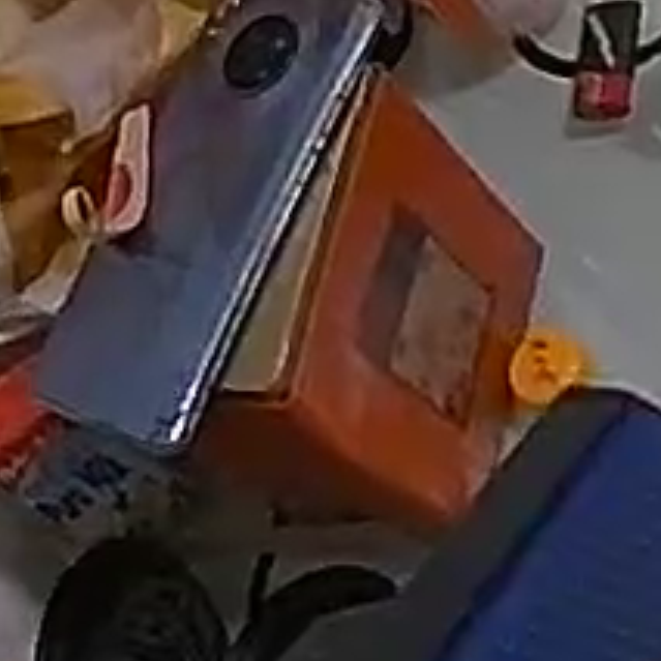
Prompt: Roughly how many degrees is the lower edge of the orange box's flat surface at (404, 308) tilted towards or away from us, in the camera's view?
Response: Away by 2°

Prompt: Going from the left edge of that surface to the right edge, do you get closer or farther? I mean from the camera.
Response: Farther

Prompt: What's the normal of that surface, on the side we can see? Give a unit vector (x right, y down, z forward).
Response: [0.78, 0.03, -0.62]

